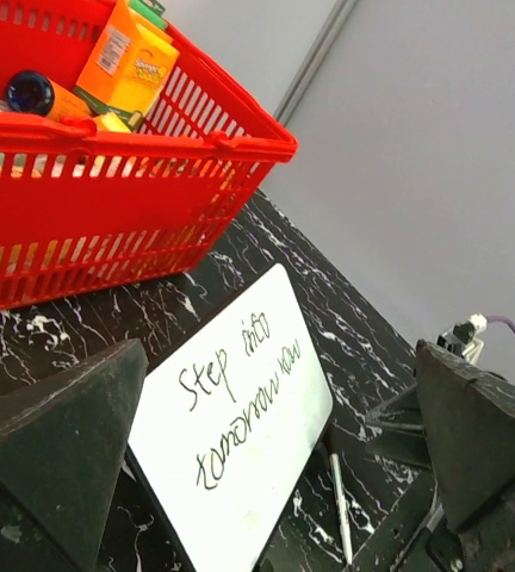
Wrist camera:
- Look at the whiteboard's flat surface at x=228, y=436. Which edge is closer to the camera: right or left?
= left
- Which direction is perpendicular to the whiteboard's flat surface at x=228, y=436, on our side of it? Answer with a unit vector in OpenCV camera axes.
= x=0.83, y=-0.19, z=-0.52
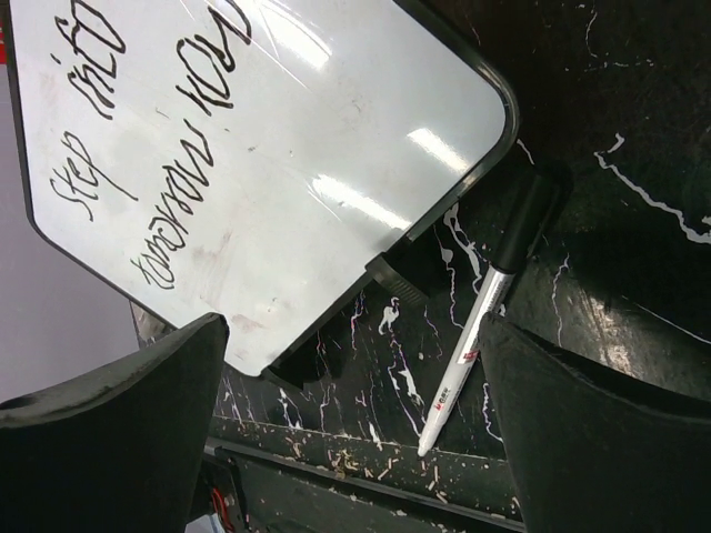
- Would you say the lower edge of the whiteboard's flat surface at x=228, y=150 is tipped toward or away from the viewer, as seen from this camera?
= away
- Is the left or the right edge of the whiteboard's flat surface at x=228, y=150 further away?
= left
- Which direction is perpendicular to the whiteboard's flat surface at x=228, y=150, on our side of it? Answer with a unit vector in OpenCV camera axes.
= x=-0.37, y=0.64, z=-0.68
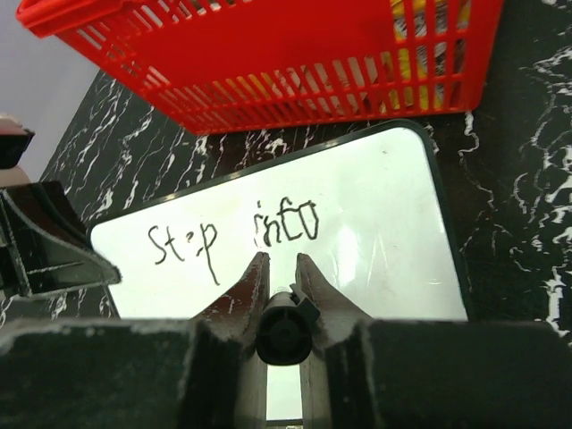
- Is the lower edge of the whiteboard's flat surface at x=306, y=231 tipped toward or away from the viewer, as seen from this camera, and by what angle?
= 12° away
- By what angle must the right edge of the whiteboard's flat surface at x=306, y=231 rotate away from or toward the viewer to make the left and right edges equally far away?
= turn it 16° away from the viewer
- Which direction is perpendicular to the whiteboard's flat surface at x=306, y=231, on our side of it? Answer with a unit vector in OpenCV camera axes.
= x=-0.32, y=0.16, z=-0.93
